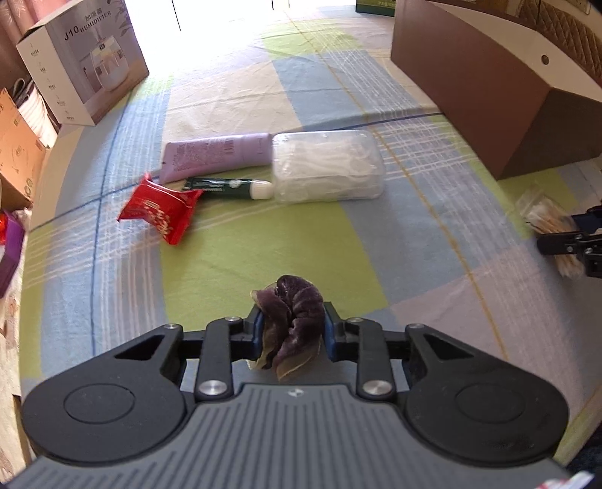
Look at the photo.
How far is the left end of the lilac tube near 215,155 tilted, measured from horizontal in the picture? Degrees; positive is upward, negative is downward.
-9
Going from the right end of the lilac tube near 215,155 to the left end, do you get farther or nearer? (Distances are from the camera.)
farther
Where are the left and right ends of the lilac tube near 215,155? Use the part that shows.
156,166 and 274,147
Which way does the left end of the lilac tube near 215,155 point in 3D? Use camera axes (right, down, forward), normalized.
(-0.98, 0.03, 0.18)
